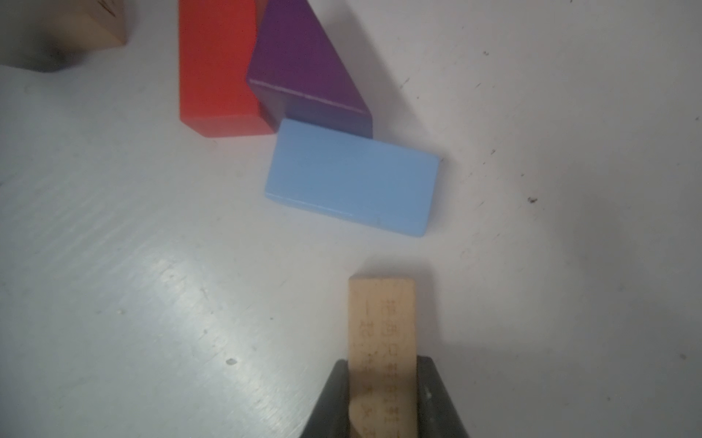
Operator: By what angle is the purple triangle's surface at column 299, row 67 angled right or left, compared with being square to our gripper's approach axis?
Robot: 5° right
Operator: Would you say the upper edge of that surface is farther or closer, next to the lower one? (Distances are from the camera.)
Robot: farther
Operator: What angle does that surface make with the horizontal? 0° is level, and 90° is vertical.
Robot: 3°
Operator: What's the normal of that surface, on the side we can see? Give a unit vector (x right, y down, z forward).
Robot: (0.06, -0.10, -0.99)
